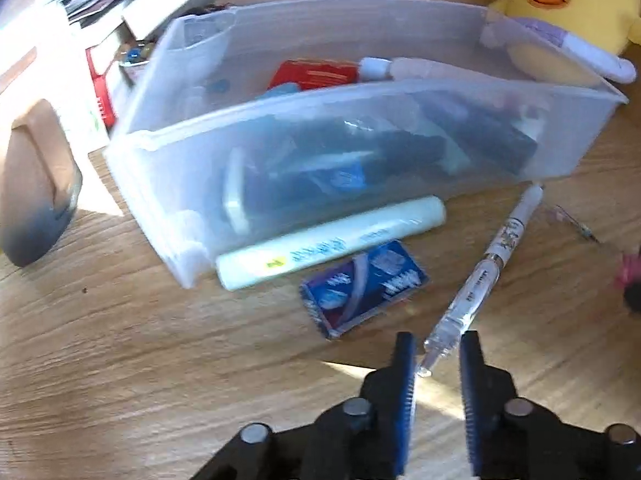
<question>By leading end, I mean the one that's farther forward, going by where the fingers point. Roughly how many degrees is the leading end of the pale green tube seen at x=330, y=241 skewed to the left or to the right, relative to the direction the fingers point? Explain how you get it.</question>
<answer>Ends: right x=445, y=207; left x=219, y=279
Axis, left to right (right, down, forward): [0.95, -0.29, 0.13]
Fingers: [0.33, -0.21, 0.92]
Result: 60 degrees right</answer>
